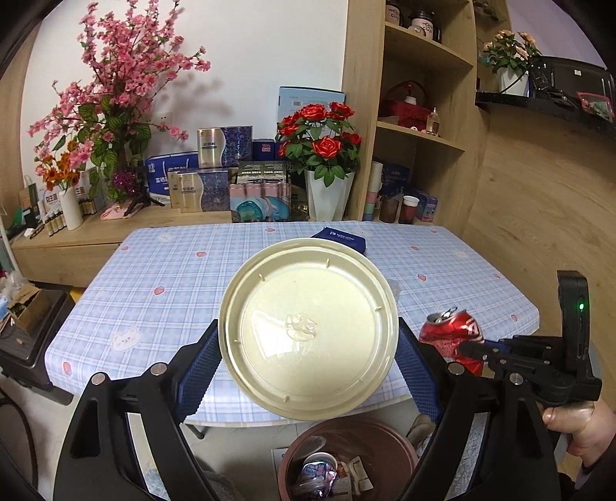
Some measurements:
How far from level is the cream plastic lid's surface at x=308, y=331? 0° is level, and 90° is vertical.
27 deg.
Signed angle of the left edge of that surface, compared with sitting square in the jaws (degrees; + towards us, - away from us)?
-1
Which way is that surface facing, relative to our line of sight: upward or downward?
Upward.
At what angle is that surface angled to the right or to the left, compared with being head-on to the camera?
1 deg to the right.
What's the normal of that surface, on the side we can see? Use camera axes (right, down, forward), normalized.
x=0.01, y=-0.54, z=-0.84
